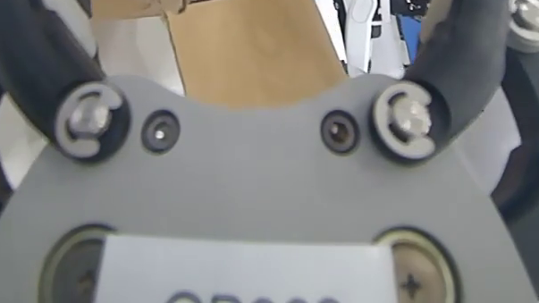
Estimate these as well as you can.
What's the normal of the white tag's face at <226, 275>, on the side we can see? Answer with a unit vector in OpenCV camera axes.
x=0.05, y=-0.27, z=-0.96
